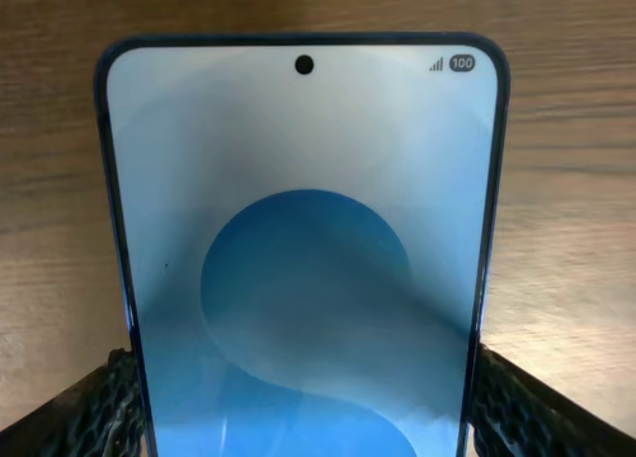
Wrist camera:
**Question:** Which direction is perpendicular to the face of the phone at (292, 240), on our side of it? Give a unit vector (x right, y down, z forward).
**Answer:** [0.07, 0.23, -0.97]

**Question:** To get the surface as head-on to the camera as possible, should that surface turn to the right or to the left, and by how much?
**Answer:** 0°

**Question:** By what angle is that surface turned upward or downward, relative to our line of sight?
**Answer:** 15° down

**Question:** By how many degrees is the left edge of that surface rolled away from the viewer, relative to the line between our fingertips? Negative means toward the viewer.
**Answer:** -3

